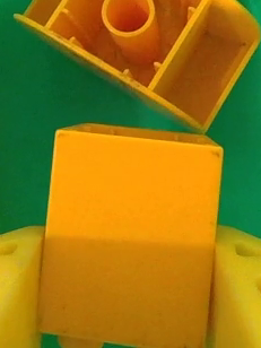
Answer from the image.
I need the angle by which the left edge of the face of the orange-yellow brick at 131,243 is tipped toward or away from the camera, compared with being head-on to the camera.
4 degrees away.
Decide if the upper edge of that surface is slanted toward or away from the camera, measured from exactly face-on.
Toward.
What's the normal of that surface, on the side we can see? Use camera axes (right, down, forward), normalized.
(-0.07, 0.12, -0.99)
